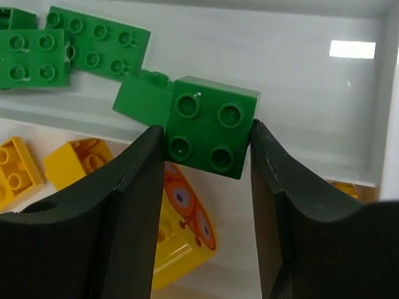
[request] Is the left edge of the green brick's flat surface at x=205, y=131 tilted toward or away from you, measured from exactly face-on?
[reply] Away from me.
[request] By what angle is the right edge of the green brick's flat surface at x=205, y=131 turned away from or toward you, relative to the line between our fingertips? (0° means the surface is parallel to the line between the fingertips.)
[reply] 9° toward me.
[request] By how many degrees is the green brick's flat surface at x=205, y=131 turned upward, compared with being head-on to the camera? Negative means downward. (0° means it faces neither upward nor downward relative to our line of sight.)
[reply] -6
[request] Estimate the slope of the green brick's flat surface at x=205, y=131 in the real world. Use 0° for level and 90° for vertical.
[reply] 4°.
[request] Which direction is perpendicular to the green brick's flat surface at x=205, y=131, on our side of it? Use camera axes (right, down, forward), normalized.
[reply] [-0.22, 0.15, -0.96]
